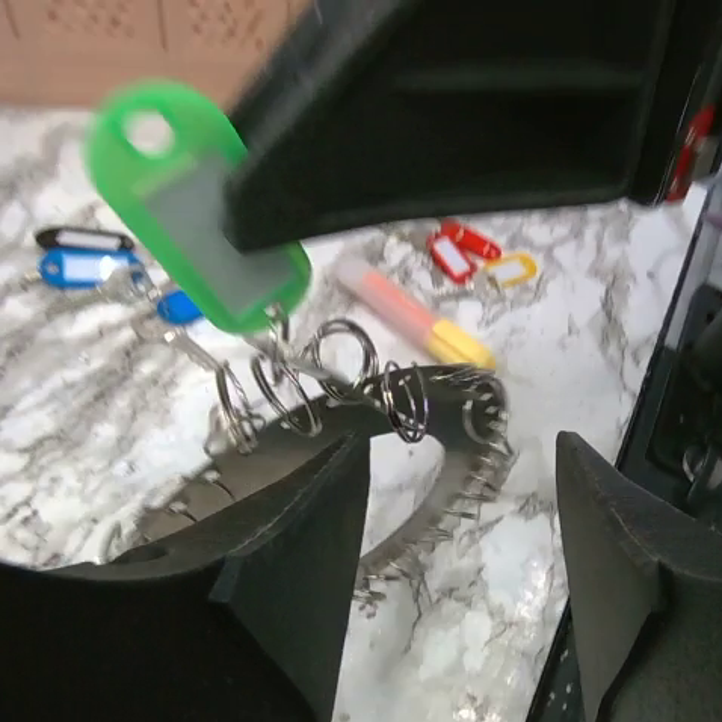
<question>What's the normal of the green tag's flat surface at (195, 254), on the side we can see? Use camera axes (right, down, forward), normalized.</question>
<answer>x=0.52, y=0.56, z=-0.64</answer>
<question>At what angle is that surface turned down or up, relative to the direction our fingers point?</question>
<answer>up by 1 degree</answer>
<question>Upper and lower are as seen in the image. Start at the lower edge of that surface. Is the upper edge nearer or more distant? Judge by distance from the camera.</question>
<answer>nearer</answer>
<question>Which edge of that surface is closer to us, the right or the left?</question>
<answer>left</answer>
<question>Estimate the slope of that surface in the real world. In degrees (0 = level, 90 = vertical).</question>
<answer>77 degrees</answer>
